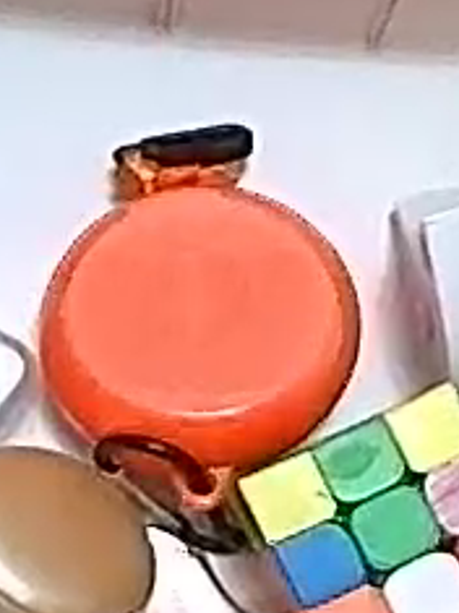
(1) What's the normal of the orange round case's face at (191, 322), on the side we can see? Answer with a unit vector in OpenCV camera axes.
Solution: x=0.05, y=-0.34, z=-0.94
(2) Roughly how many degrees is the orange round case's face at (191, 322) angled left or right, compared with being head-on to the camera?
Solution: 2 deg right
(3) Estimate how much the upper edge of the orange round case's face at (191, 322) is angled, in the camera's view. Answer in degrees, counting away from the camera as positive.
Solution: 19
